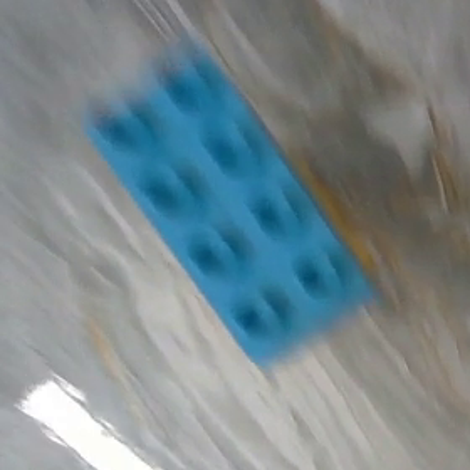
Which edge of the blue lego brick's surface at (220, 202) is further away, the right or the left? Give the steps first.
Normal (right, down, forward): (-0.30, -0.15, -0.94)
Result: The left edge.
